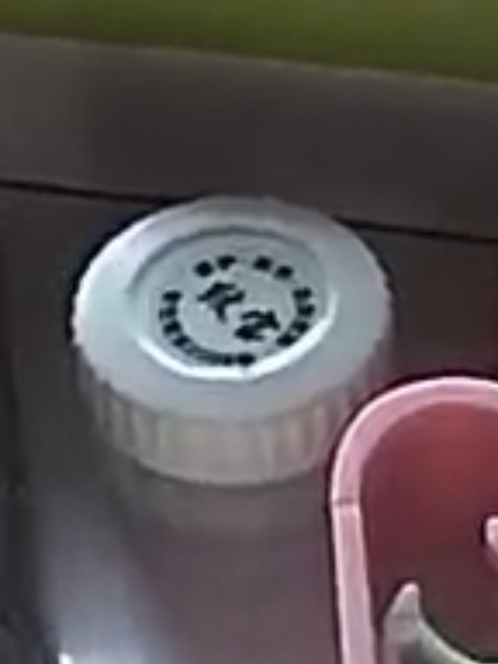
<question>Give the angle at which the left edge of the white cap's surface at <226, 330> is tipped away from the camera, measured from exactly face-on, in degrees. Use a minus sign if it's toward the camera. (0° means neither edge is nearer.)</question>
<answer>6</answer>
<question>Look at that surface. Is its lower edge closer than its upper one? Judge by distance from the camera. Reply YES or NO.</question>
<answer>YES</answer>
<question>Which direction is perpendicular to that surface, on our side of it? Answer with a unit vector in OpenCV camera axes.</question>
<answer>(-0.07, -0.67, -0.74)</answer>
